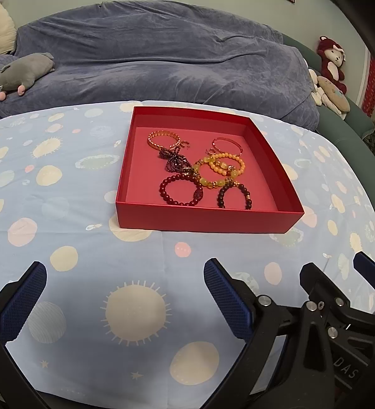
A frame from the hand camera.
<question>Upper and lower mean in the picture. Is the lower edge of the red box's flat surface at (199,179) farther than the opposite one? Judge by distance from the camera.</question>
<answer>No.</answer>
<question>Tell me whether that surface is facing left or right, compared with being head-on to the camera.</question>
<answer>Right.</answer>
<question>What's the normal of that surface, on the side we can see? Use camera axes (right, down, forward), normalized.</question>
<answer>[0.18, -0.61, -0.77]</answer>
